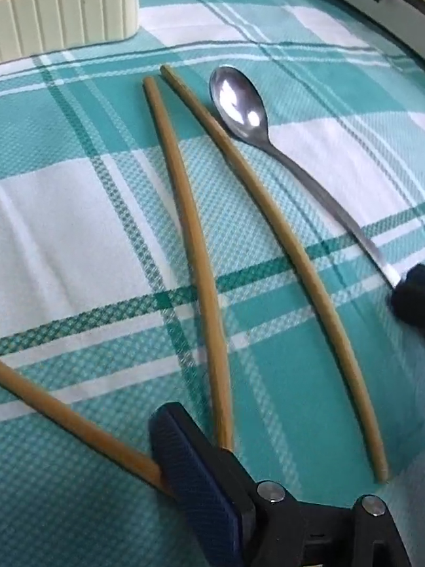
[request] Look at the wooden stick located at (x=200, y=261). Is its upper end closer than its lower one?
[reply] No.
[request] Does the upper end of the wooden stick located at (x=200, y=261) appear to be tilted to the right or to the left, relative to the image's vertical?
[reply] Left.
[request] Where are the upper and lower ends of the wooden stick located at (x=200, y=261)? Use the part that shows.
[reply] (x=146, y=77) and (x=225, y=452)
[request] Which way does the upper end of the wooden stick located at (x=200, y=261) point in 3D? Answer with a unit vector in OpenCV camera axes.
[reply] x=-0.18, y=-0.85, z=0.50
